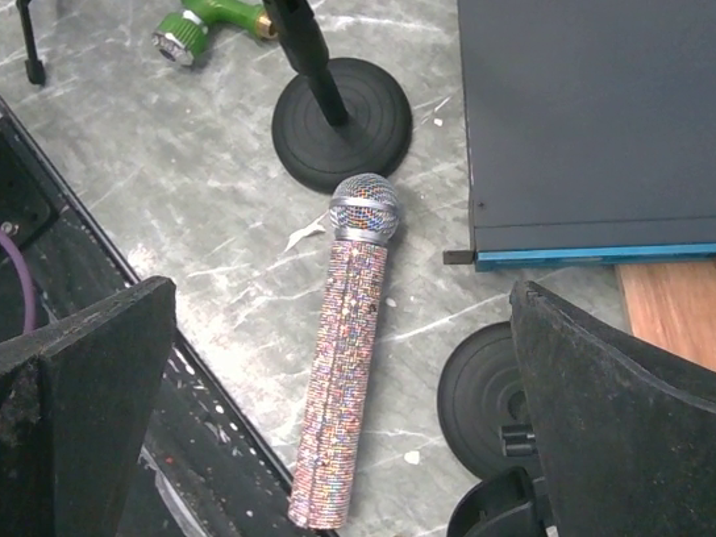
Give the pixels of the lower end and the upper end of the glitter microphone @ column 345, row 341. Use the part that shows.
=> column 315, row 529 and column 371, row 174
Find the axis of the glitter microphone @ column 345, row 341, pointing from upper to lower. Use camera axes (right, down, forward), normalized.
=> (-0.15, 0.98, -0.09)
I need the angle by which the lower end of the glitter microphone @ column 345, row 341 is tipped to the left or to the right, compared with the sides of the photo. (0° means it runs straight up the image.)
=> 9° to the left.
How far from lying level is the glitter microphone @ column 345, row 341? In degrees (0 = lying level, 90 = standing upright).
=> 2°.
